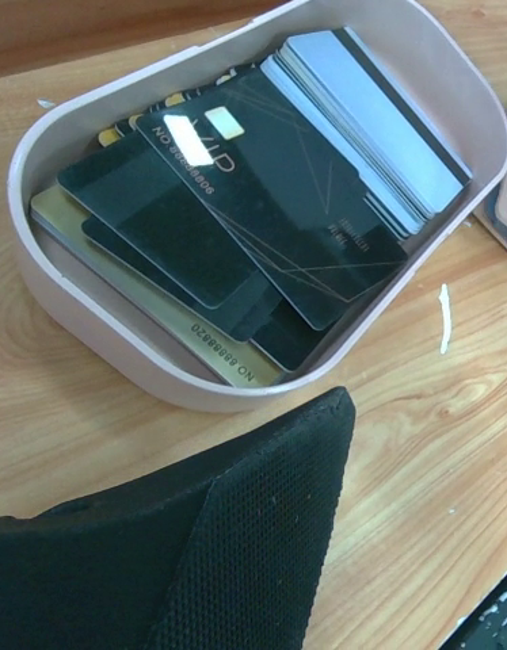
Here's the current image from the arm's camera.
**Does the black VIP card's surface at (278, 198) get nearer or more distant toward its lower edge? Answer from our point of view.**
Nearer.

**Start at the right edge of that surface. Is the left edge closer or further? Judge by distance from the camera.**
Closer.

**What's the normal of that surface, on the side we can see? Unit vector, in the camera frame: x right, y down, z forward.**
(0.31, -0.34, -0.89)

